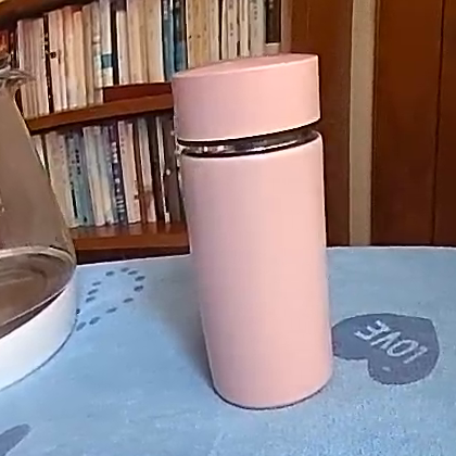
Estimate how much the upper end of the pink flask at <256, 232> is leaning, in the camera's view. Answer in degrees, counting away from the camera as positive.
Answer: -19
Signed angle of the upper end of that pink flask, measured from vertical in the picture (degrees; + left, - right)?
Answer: 5
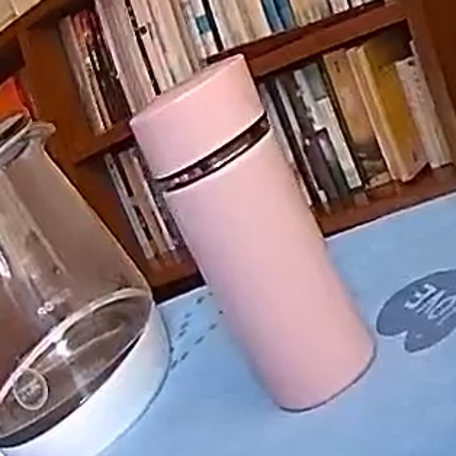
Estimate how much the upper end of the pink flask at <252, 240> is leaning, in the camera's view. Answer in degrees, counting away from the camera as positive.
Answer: -16
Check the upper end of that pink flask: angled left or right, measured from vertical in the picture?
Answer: left
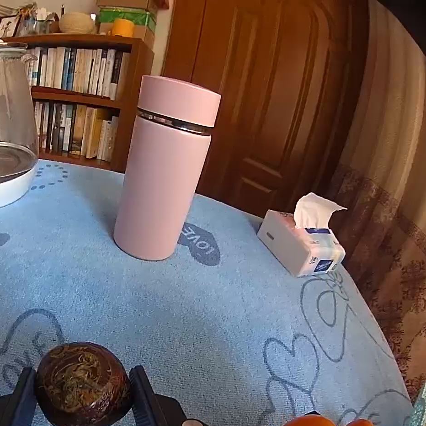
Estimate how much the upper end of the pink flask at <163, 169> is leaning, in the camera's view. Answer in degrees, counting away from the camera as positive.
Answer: -19
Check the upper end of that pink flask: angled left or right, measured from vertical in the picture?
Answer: right
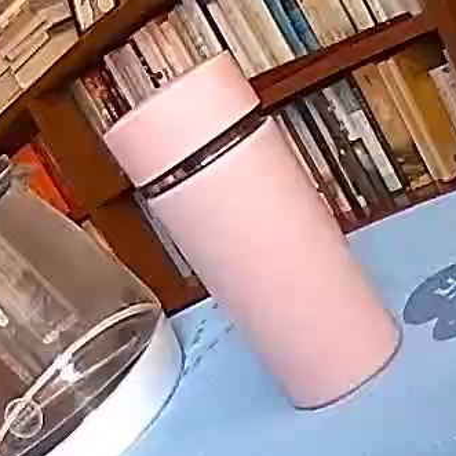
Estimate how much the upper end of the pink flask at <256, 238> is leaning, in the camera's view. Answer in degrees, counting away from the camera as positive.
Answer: -13
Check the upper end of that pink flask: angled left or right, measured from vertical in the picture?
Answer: left
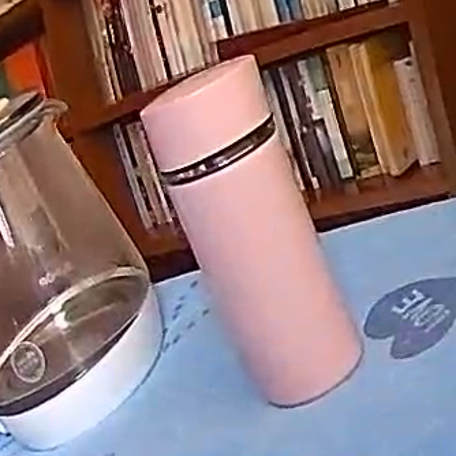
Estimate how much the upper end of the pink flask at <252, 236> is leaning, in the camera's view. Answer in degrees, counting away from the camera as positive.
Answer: -17
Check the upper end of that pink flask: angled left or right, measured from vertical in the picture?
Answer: left
